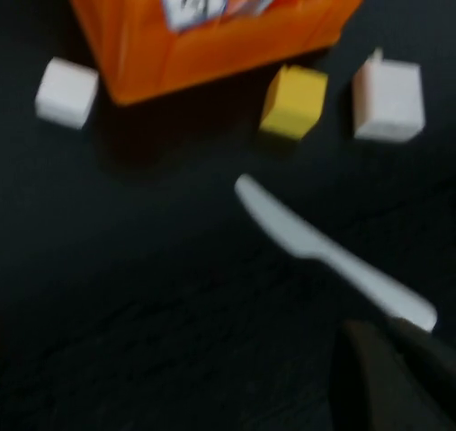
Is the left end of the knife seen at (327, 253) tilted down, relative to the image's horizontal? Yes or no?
no
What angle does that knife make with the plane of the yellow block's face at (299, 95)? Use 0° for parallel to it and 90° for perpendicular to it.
1°
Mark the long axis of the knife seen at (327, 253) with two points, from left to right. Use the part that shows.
(231, 188) and (435, 326)
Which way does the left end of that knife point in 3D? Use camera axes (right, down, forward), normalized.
(-0.82, -0.57, -0.01)
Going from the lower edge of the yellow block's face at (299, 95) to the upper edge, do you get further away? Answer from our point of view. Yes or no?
yes
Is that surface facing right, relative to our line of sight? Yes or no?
yes
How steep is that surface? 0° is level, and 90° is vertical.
2°
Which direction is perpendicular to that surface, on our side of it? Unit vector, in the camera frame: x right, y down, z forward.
(0.24, -0.29, -0.93)
